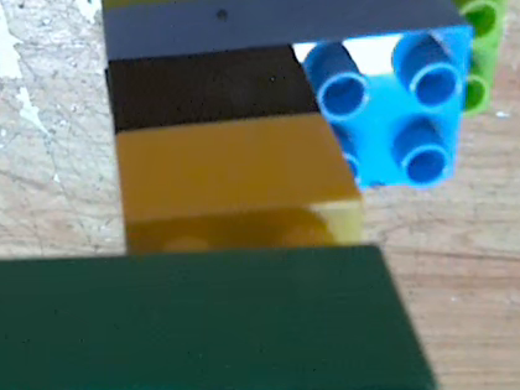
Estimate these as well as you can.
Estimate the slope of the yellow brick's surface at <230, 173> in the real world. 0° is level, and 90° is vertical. 88 deg.
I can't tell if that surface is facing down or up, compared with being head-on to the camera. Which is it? Up.
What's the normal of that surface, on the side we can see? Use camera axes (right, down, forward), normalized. [0.05, -0.75, -0.66]
